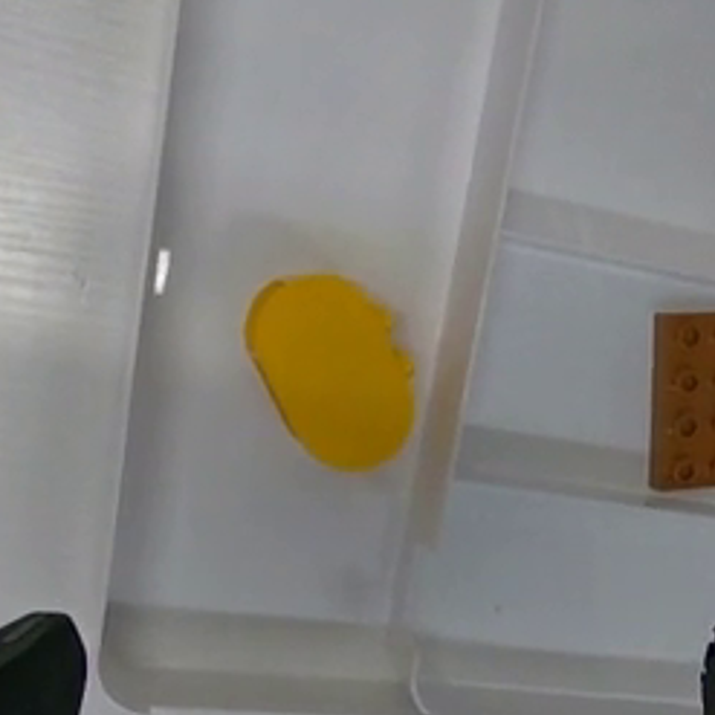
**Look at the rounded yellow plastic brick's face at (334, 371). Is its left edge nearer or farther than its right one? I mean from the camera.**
Nearer.

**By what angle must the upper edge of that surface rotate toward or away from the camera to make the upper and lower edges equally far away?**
Turn it 5 deg away from the camera.

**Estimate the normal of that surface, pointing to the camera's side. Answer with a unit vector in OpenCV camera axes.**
x=0.18, y=0.08, z=-0.98

